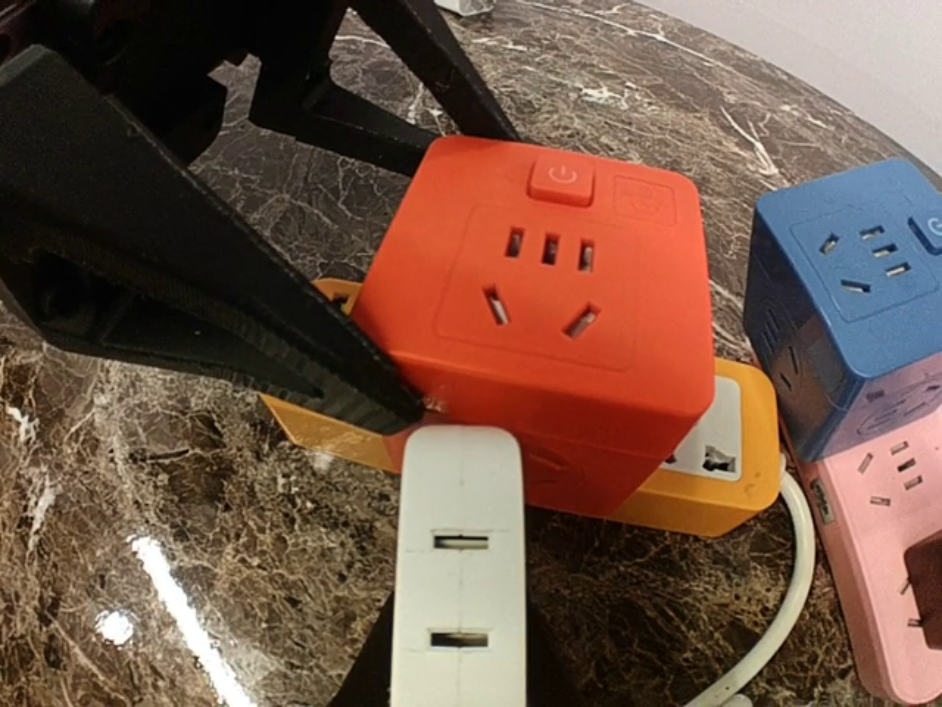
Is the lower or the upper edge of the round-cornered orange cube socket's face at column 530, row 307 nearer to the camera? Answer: Lower
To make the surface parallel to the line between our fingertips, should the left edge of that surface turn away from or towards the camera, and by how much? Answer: Turn it 1° towards the camera
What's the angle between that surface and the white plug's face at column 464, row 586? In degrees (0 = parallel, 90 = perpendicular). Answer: 2°
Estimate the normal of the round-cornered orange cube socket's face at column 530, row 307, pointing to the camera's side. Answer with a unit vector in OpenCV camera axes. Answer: x=0.00, y=-0.52, z=-0.85
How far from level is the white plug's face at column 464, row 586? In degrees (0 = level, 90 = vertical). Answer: 1°
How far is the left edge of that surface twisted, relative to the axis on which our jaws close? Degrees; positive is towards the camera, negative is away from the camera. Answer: 0
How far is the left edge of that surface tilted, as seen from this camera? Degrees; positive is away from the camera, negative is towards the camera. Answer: -1
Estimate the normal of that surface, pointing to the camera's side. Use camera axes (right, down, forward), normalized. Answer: x=0.02, y=-0.54, z=-0.84
